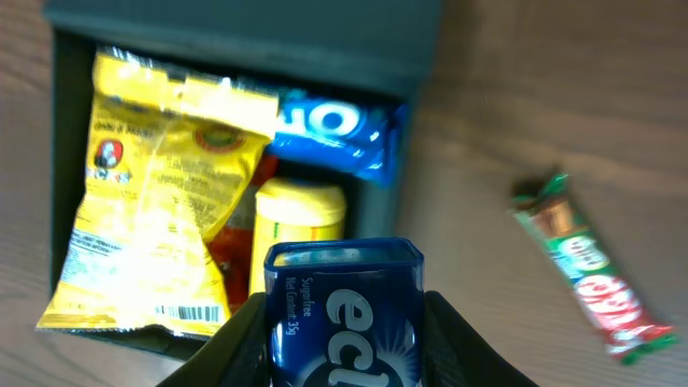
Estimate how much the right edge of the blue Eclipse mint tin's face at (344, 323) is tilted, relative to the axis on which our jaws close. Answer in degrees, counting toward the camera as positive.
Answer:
-2
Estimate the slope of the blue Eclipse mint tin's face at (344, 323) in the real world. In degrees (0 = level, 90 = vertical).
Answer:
12 degrees
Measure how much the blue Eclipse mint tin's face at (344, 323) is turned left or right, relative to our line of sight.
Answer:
2 degrees right
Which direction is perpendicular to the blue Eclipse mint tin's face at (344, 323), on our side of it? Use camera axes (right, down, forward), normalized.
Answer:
x=0.04, y=0.05, z=-1.00
